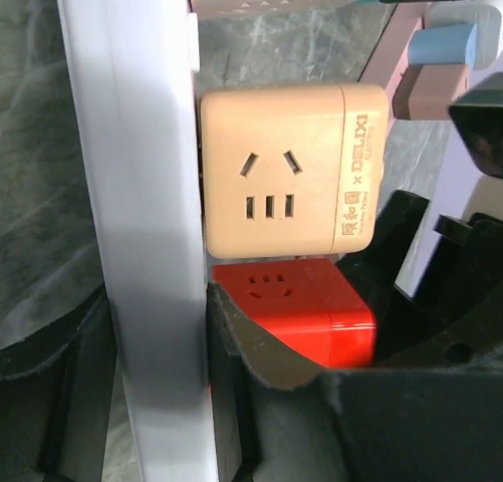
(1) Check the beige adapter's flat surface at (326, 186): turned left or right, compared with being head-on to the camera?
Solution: Right
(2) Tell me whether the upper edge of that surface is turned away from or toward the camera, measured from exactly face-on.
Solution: Toward the camera
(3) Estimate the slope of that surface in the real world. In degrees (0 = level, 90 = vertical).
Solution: 45°
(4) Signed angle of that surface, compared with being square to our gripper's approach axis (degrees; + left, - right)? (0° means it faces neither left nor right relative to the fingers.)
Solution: -1
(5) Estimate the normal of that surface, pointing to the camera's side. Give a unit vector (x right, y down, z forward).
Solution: x=0.18, y=0.34, z=-0.92
